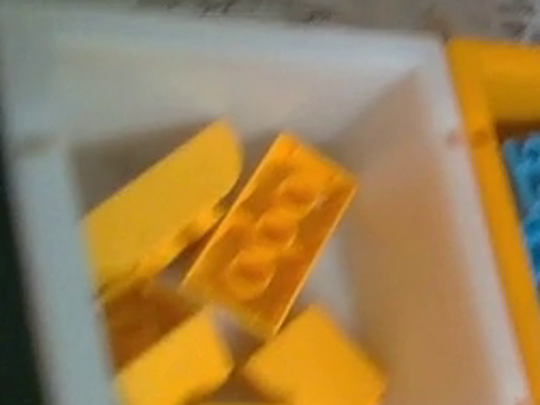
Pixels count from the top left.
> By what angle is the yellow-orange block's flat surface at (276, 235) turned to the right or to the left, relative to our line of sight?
To the right by 22 degrees.
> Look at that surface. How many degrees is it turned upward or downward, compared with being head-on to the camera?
Upward by 18 degrees.
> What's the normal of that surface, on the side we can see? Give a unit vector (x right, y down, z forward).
x=0.35, y=-0.32, z=-0.88
